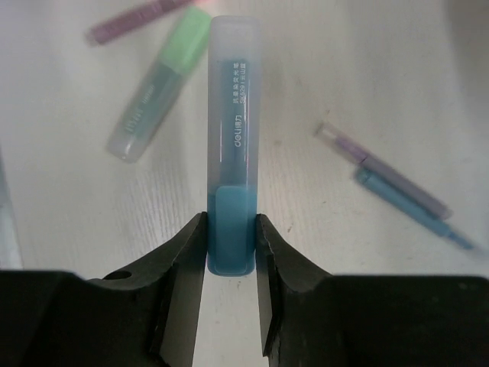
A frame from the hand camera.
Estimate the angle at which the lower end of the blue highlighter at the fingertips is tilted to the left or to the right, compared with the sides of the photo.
0°
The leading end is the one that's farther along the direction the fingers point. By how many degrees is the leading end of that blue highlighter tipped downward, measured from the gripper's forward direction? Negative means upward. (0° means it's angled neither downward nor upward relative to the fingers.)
-44
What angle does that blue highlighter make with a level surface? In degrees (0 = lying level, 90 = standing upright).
3°
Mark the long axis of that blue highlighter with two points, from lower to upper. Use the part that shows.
233,276 and 233,16
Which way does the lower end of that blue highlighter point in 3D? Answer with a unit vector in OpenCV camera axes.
x=0.00, y=1.00, z=0.07
